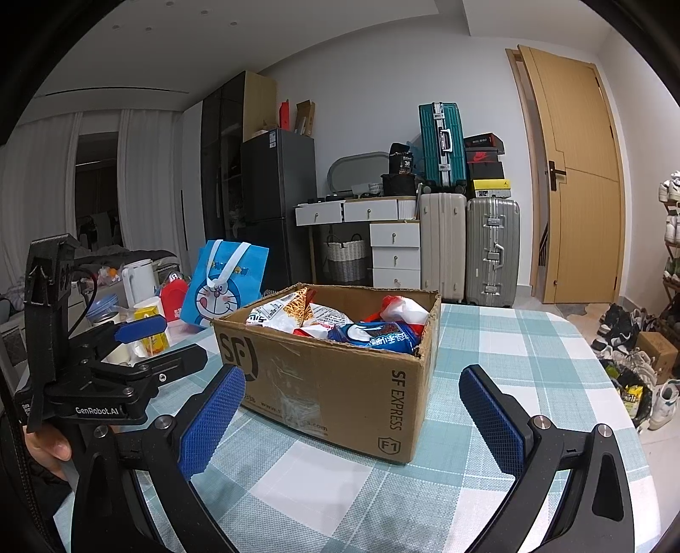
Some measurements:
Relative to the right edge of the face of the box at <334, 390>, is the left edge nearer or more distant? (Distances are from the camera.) more distant
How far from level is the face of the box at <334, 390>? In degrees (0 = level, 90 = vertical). 90°
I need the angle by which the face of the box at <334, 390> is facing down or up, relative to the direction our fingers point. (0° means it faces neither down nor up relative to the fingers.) 3° down
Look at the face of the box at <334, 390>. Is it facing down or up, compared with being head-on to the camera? down
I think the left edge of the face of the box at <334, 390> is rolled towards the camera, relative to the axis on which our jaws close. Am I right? no
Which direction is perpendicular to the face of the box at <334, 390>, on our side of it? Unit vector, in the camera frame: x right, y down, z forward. [-0.47, 0.22, -0.86]
